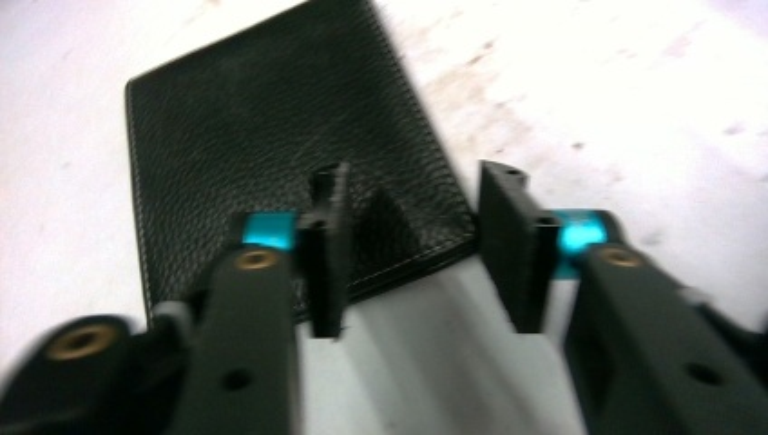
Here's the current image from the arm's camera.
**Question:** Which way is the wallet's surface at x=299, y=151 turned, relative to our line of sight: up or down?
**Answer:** Up

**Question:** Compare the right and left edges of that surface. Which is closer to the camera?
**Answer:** Right

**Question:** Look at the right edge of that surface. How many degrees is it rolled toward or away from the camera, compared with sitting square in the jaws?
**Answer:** Toward by 14°

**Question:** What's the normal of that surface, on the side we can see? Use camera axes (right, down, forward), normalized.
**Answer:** [-0.22, -0.32, -0.92]

